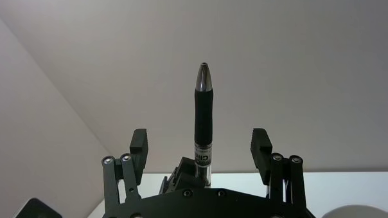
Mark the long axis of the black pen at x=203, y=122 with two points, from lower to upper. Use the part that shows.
x=203, y=186 and x=204, y=62
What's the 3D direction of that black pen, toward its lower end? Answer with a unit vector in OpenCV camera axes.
(0.01, 0.89, 0.46)
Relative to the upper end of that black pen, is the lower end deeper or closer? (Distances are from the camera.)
Deeper.
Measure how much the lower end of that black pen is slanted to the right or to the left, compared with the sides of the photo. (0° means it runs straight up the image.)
0°.
